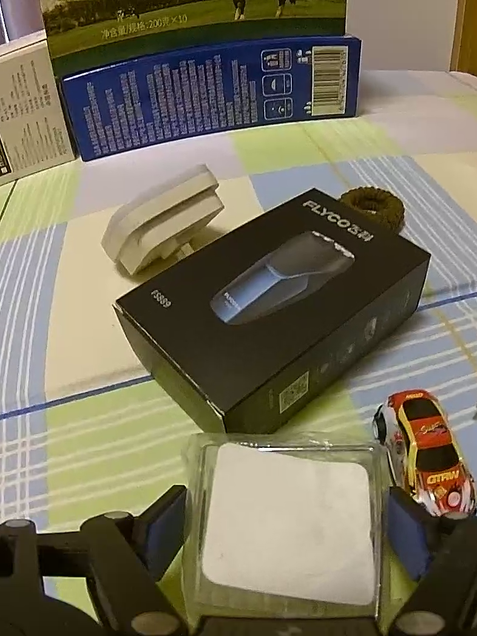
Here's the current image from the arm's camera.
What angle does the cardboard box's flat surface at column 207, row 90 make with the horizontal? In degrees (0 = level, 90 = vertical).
88°
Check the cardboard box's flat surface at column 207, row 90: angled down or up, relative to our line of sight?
down
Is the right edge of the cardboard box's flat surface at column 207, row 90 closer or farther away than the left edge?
farther away
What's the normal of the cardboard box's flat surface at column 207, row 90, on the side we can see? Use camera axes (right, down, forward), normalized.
[0.21, 0.67, -0.71]
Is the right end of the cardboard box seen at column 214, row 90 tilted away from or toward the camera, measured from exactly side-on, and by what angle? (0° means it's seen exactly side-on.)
7° away from the camera
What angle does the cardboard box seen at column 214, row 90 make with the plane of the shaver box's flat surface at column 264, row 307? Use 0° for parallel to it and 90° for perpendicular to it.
1°
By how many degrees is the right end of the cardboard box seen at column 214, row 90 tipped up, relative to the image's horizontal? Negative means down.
10
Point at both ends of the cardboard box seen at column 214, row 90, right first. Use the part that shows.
column 362, row 76 and column 68, row 125
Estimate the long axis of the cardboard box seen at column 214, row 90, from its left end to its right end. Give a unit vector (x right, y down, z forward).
[0.97, -0.23, 0.07]
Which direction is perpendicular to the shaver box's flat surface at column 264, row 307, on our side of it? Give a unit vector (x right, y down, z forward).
[-0.07, -0.65, -0.75]
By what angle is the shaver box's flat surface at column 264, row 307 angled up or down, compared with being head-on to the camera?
42° up
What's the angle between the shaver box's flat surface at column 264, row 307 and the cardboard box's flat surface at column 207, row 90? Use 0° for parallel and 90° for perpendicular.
85°
